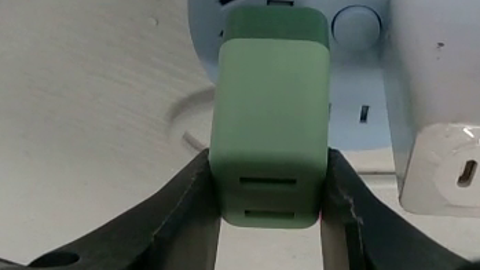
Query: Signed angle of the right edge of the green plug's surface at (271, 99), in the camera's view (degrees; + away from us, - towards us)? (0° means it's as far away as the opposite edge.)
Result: -5
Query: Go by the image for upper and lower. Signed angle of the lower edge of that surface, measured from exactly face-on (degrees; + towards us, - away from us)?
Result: 25
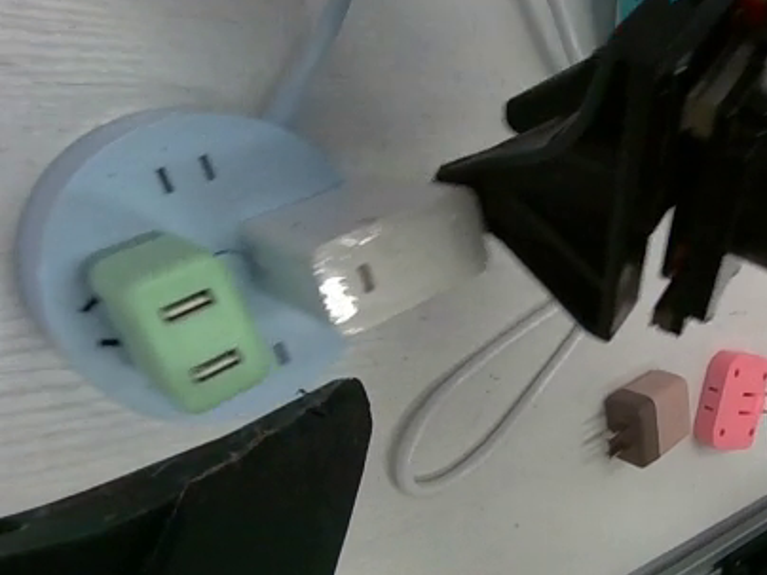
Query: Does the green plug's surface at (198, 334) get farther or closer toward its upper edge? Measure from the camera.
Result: closer
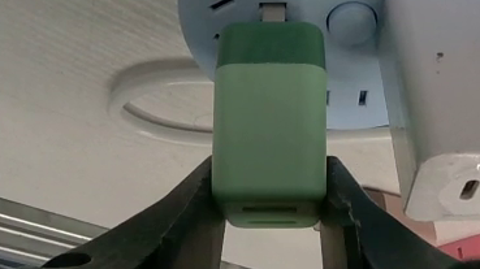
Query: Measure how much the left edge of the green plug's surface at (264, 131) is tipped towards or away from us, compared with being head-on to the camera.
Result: away from us by 6 deg
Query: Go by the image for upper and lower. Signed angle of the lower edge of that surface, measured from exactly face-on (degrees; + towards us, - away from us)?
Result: 10
